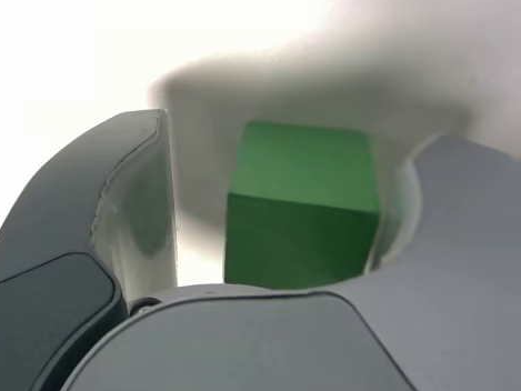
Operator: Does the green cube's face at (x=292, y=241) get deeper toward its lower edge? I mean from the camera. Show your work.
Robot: Normal (right, down, forward): x=-0.10, y=0.53, z=-0.84
Result: Yes
